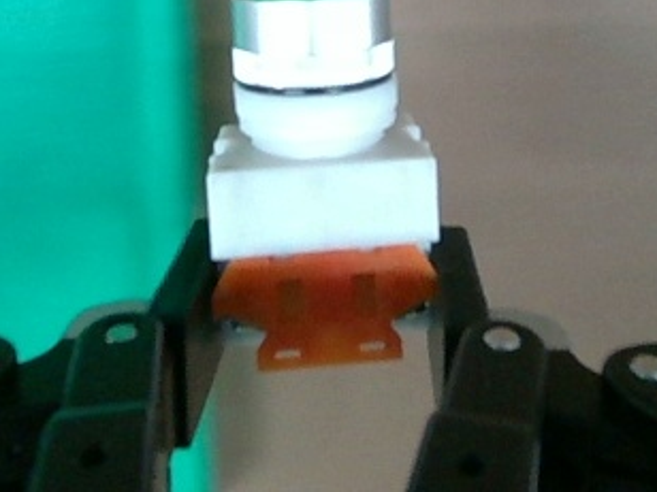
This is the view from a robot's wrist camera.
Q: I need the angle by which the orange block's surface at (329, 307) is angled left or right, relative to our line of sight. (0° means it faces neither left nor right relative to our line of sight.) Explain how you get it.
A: Normal (right, down, forward): x=0.05, y=0.26, z=-0.96
Result: 3° right.
